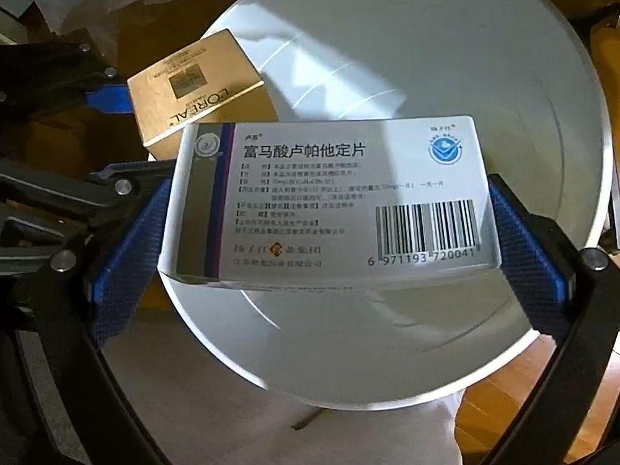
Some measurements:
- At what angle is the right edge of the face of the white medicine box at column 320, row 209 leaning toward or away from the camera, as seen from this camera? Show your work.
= Normal (right, down, forward): (-0.09, -0.20, -0.98)
Result: 4 deg toward.
